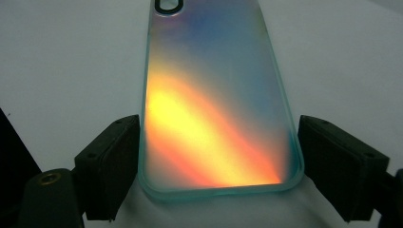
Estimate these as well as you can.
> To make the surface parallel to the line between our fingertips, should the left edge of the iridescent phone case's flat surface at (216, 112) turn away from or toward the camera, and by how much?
Turn it 3° toward the camera
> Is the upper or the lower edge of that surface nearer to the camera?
Lower
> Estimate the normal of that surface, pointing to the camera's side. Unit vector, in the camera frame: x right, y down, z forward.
x=-0.04, y=-0.40, z=-0.92
